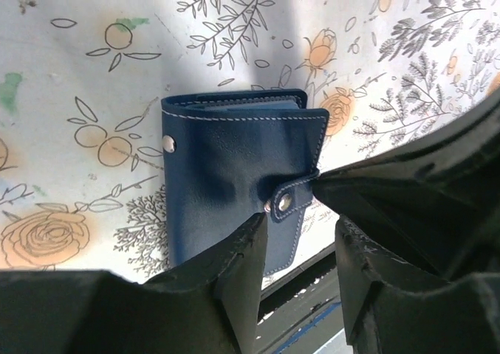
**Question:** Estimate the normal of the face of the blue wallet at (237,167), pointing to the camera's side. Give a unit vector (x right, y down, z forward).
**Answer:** x=0.45, y=0.46, z=-0.76

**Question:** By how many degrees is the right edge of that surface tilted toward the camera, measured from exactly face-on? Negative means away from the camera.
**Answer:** -28

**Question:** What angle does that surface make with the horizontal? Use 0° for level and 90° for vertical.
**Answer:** 2 degrees

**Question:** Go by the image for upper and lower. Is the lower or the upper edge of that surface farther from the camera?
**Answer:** lower

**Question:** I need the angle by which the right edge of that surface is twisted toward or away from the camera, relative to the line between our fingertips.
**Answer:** away by 35 degrees

